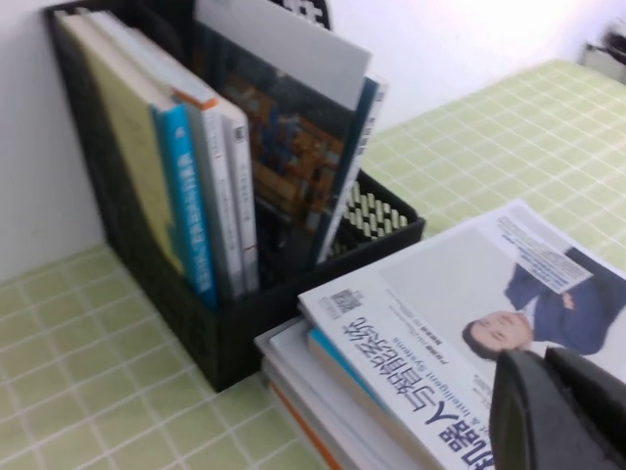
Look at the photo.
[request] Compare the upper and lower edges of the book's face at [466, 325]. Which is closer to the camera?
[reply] The lower edge
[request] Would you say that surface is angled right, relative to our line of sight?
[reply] Yes
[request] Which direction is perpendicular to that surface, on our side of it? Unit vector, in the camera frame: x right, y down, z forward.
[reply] [0.09, -0.75, -0.65]
